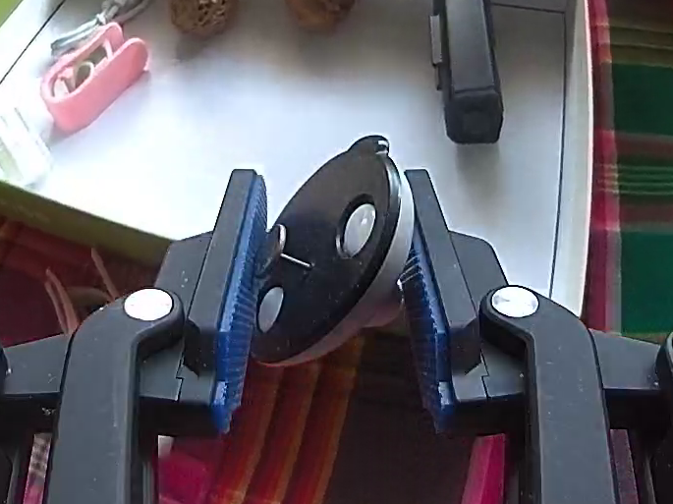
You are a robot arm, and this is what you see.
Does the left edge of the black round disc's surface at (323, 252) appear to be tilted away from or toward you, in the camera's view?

away from me

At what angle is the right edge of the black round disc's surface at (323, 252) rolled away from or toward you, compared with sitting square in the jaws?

toward me by 49°

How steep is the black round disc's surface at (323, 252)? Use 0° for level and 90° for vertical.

43°

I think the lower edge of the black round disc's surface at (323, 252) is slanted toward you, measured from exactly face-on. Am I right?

yes

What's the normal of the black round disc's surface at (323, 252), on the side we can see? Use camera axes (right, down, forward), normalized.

[-0.74, -0.30, -0.60]

